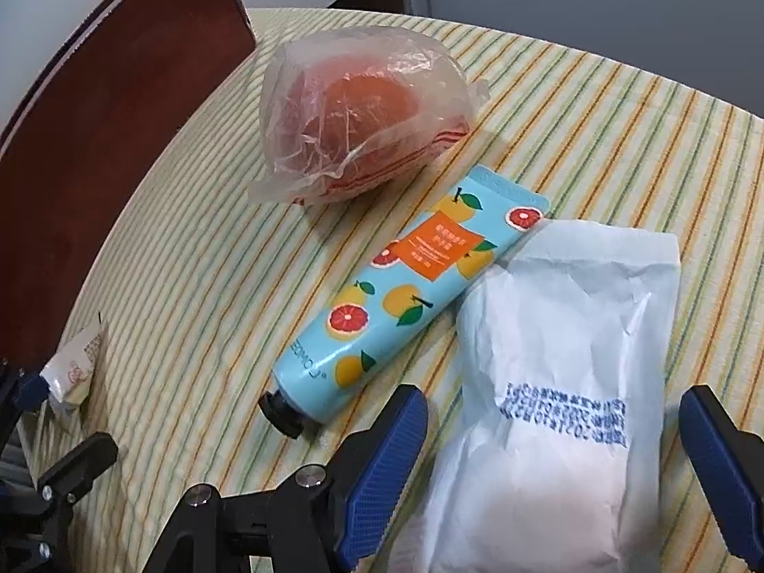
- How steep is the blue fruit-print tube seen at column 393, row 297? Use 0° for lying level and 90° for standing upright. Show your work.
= Ends: upper column 522, row 172; lower column 276, row 428
Axis, lower to upper (right, down, forward): [0.71, -0.70, 0.10]
Up: [-0.37, -0.38, -0.85]
Result: 5 degrees.
